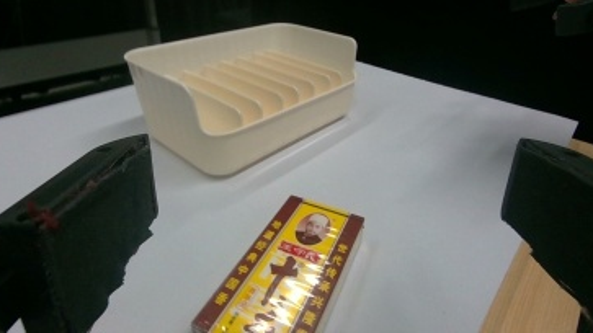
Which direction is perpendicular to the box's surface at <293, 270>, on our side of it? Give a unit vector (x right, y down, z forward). (0.04, -0.82, -0.57)
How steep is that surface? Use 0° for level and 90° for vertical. 1°
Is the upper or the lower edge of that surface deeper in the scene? the upper edge
